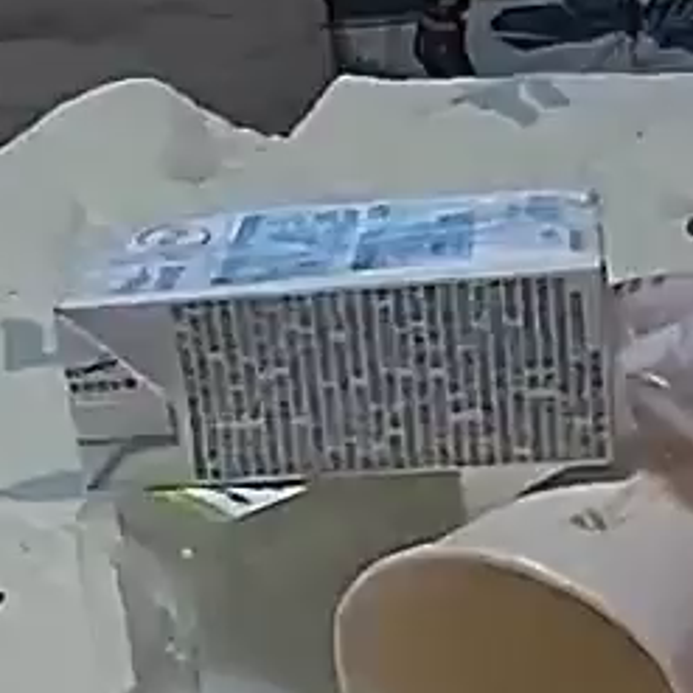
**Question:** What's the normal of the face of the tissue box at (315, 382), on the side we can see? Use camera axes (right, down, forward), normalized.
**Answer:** [-0.10, 0.29, -0.95]

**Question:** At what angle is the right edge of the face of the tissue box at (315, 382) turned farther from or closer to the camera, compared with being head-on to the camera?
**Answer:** Closer by 7 degrees.

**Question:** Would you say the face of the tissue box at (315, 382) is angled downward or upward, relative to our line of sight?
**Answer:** Down.

